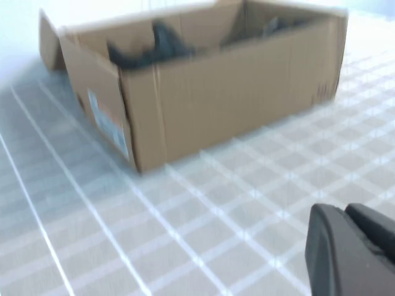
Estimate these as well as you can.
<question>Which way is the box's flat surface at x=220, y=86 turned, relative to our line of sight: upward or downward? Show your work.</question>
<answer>Normal (right, down, forward): (0.55, 0.45, -0.71)
Result: downward</answer>
